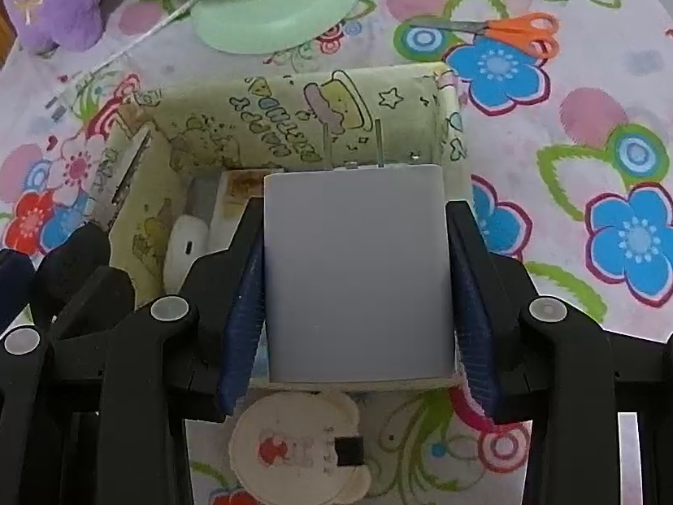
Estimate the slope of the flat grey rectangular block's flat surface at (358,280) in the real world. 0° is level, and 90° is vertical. 15 degrees
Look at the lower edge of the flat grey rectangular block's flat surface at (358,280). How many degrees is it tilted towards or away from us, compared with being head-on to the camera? towards by 3 degrees
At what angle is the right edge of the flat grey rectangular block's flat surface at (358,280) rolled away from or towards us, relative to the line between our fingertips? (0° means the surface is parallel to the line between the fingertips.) towards by 7 degrees
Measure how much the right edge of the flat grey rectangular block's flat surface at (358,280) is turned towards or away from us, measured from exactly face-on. towards by 7 degrees
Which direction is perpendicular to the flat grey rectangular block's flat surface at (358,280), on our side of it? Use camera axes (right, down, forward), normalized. [-0.16, -0.10, -0.98]
